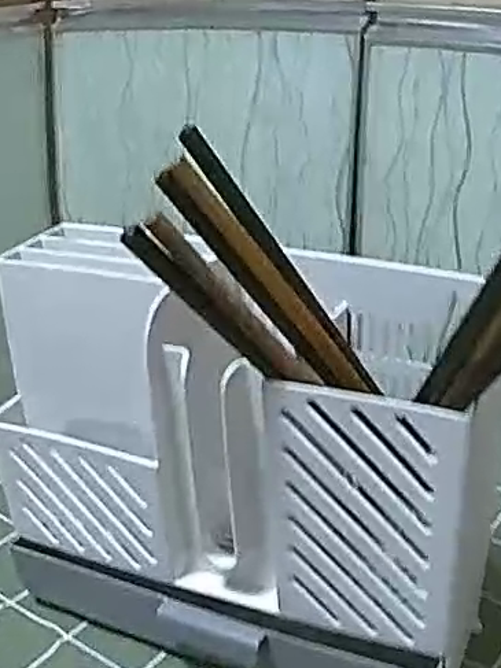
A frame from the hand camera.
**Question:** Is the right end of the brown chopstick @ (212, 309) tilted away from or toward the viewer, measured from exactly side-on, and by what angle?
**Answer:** Away from the viewer by 27°

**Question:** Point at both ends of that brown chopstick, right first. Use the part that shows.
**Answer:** (304, 388) and (122, 230)

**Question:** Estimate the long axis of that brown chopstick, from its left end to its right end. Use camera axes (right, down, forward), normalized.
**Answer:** x=0.66, y=0.57, z=0.49

